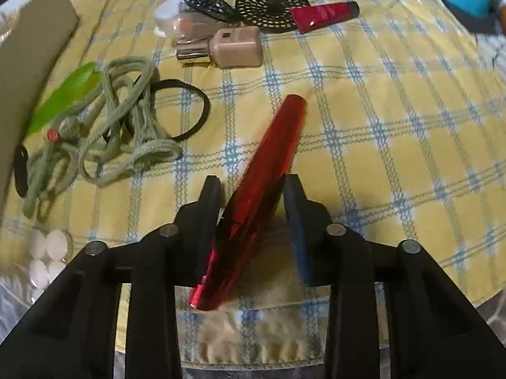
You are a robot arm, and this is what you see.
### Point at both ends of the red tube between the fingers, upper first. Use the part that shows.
298,95 and 201,311

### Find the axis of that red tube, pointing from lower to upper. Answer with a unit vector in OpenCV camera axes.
(0.39, -0.88, 0.29)

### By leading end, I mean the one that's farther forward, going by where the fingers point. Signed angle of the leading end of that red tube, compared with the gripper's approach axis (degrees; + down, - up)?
-41

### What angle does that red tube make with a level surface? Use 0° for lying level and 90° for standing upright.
4°

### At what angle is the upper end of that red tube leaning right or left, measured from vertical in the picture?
right by 24°

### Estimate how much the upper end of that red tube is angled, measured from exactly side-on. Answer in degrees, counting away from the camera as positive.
17

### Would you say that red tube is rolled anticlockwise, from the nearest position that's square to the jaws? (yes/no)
no

